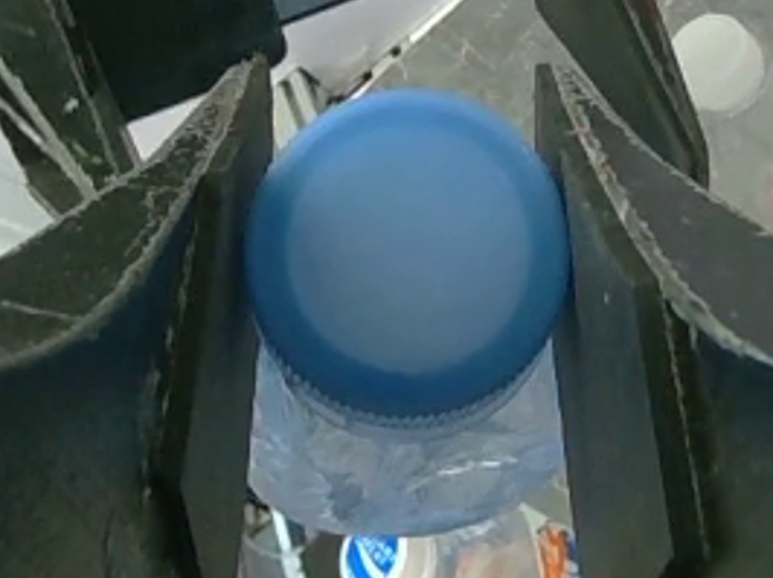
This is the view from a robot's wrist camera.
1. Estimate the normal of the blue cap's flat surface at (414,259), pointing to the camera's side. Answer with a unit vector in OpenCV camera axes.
[0.00, -0.15, -0.99]
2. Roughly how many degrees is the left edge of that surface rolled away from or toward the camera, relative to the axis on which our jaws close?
2° toward
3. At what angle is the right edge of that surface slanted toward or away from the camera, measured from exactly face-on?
1° away
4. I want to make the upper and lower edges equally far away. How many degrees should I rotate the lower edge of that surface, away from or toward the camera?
turn it 10° away from the camera
